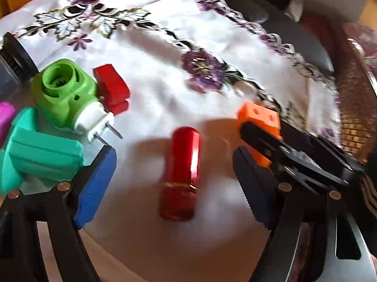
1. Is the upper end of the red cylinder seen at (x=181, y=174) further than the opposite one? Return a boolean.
True
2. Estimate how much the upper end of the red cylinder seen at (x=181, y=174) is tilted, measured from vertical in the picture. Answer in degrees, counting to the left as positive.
-7
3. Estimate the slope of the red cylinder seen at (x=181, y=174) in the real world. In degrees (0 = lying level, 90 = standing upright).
4 degrees.
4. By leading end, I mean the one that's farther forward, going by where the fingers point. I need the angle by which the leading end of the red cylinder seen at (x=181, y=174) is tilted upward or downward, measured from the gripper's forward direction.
41 degrees up.
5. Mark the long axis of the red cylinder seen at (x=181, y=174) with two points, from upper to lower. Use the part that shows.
(x=187, y=126) and (x=175, y=220)
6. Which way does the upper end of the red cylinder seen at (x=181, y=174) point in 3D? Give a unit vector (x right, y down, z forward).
(0.10, -0.93, 0.36)
